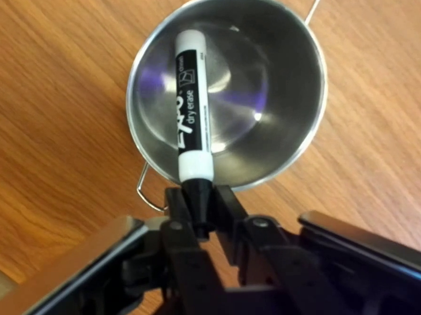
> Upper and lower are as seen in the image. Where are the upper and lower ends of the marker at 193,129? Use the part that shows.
188,29 and 198,223
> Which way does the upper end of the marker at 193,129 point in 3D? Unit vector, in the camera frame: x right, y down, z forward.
(-0.06, -0.94, 0.32)
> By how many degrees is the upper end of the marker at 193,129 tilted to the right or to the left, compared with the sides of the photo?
to the left by 3 degrees
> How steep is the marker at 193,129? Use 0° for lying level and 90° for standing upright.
34 degrees
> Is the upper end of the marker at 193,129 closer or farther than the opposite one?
farther
